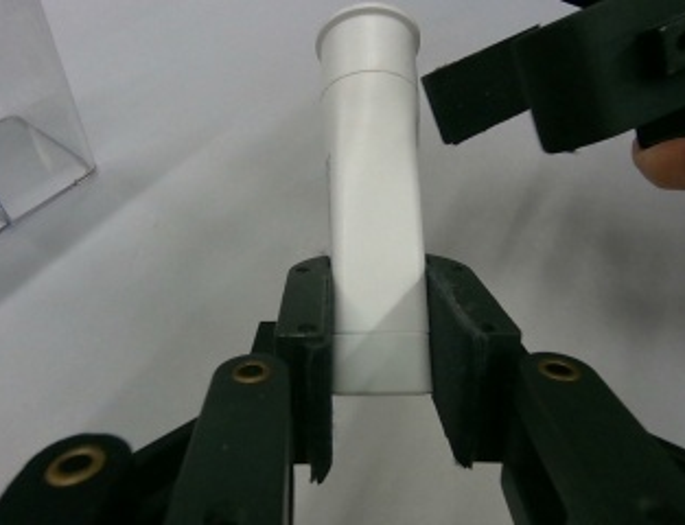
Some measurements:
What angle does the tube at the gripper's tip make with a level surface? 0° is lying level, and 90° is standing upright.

22°

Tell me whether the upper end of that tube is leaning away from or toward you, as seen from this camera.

away

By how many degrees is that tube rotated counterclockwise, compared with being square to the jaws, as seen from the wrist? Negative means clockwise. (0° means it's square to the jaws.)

1

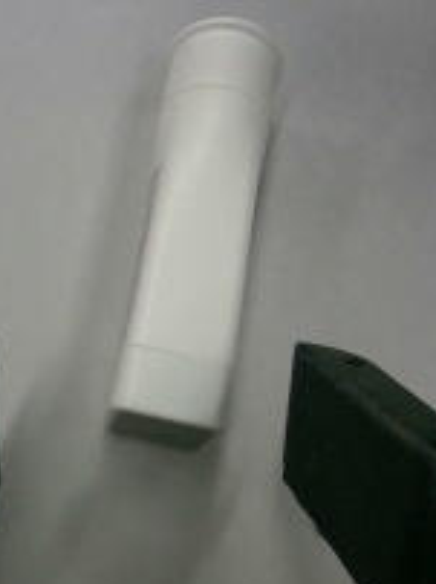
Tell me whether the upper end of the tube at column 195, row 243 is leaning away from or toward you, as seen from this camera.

away

